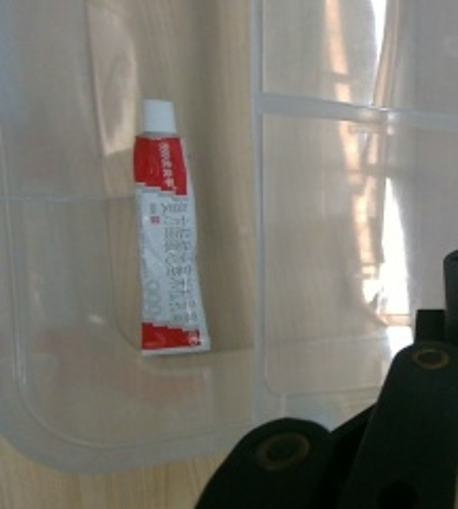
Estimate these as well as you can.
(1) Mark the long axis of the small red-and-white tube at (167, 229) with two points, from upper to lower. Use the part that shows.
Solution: (159, 100) and (176, 354)
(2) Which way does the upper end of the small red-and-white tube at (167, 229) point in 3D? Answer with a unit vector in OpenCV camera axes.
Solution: (-0.04, -0.99, -0.15)
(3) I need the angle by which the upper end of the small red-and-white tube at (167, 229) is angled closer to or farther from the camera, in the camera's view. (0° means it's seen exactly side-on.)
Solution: Closer by 6°.
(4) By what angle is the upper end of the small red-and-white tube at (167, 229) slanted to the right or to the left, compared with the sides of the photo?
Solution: Left by 4°.
